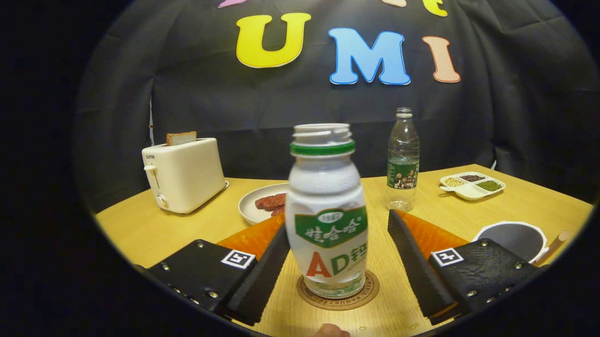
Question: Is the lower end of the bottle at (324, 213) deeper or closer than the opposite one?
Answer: deeper

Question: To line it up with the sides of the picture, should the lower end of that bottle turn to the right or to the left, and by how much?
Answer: turn it left by 3°

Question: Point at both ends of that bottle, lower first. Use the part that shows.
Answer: (330, 298) and (322, 123)

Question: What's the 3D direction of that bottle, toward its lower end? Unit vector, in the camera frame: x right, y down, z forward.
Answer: [0.02, 0.99, 0.17]

